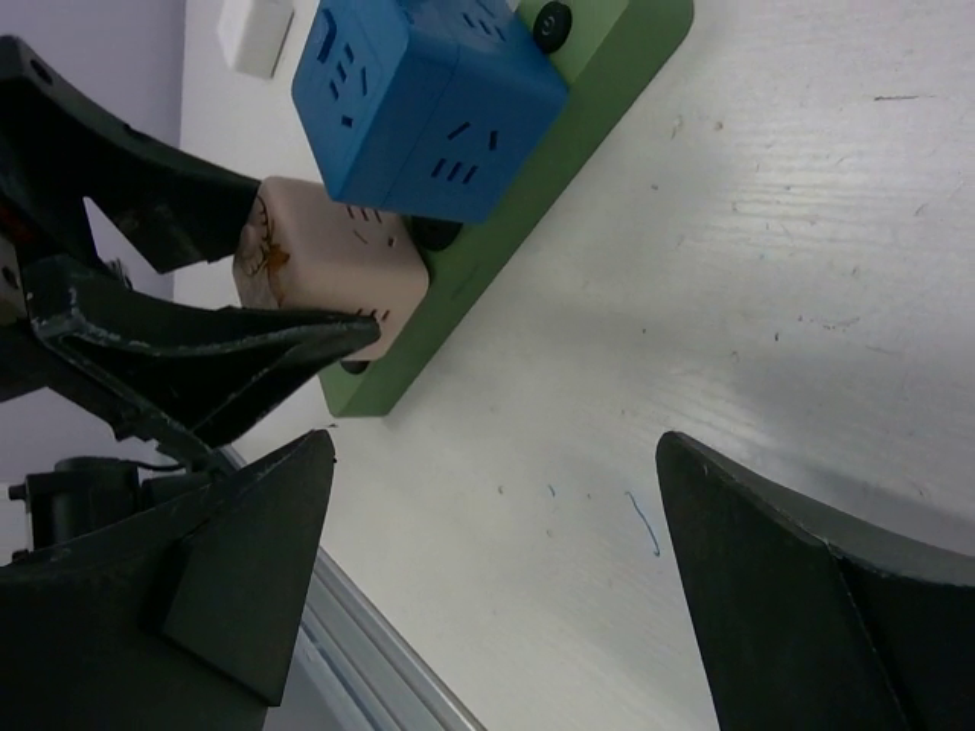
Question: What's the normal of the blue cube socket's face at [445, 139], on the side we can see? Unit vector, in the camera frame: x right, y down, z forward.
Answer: x=0.35, y=0.84, z=-0.41

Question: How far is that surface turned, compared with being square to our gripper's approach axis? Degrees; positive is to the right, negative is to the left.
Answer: 22

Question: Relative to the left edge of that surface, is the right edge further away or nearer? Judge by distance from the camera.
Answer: Further away.

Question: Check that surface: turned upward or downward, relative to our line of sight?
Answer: Down.

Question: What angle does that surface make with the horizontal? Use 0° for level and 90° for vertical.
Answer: 89 deg.

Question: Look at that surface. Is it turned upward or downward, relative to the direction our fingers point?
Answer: Down.

